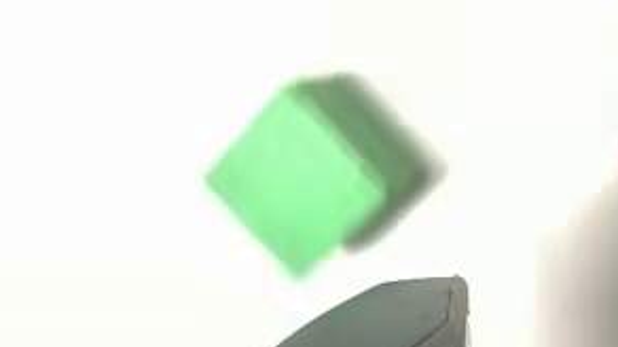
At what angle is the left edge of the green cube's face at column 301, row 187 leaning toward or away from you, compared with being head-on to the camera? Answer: away from me by 20°
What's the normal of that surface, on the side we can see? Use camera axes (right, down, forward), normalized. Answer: [-0.32, 0.15, -0.93]
